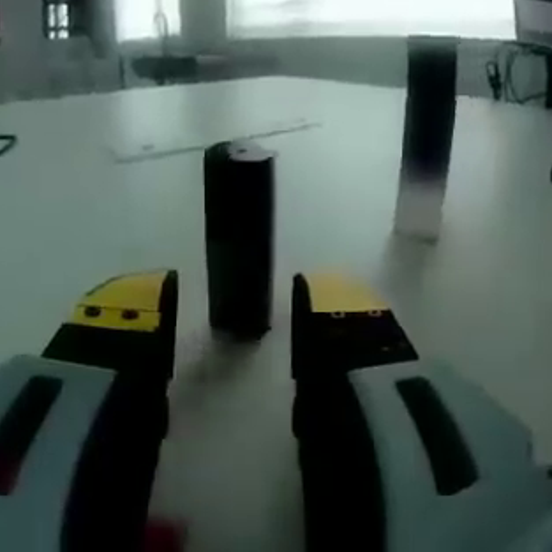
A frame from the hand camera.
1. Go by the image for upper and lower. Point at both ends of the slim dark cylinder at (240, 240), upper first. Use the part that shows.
(240, 141) and (239, 337)
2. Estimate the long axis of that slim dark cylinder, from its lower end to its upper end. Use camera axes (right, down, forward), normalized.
x=0.05, y=-0.79, z=-0.62
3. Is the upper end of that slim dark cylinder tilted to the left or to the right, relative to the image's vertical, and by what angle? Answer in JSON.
{"direction": "none", "degrees": 0}
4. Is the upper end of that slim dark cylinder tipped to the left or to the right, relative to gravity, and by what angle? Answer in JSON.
{"direction": "right", "degrees": 2}
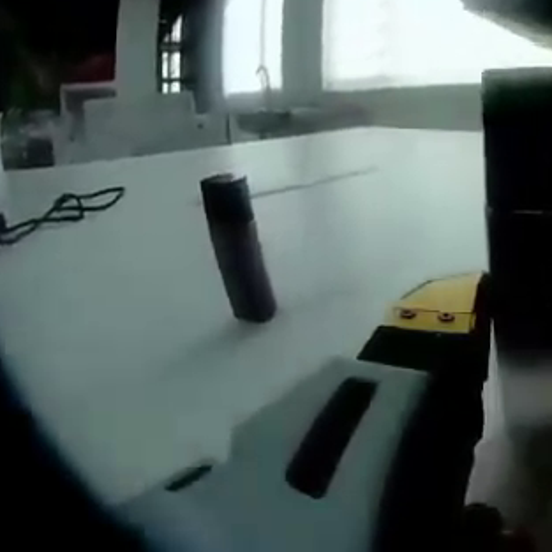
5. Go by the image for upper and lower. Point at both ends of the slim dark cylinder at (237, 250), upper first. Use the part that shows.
(222, 175) and (259, 323)
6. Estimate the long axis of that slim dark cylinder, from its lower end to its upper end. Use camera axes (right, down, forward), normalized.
x=-0.16, y=-0.80, z=-0.57
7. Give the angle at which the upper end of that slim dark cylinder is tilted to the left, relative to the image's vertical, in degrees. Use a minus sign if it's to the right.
14
